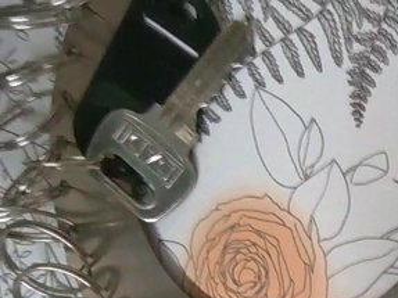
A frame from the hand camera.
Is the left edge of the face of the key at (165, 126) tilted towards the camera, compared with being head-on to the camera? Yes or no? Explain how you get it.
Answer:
Normal (right, down, forward): (-0.52, -0.11, -0.85)
Result: no
